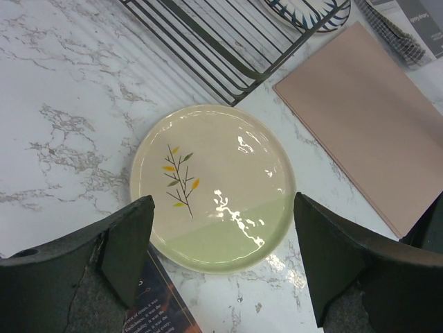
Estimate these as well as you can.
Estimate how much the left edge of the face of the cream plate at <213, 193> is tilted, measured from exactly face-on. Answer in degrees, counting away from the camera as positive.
-15
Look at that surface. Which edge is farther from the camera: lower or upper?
The upper edge.
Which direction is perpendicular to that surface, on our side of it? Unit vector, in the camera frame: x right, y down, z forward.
[0.28, -0.27, -0.92]
